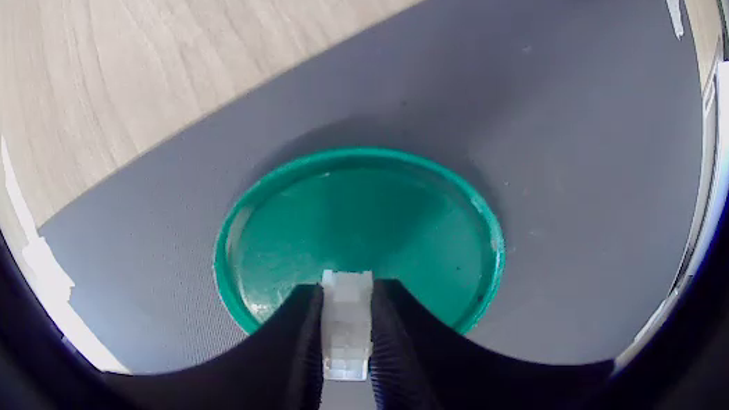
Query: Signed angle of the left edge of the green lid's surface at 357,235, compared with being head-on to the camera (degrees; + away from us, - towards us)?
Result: -3
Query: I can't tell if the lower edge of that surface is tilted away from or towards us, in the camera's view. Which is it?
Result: away
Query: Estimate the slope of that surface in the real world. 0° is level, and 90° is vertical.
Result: 1 deg
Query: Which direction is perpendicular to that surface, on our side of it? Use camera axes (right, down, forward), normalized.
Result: x=0.07, y=0.32, z=-0.94
